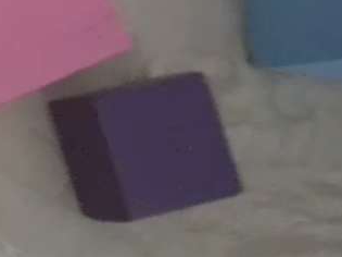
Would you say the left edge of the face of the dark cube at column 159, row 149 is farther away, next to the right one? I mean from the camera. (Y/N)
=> N
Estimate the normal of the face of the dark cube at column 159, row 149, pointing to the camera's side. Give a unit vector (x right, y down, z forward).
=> [0.68, -0.07, -0.73]
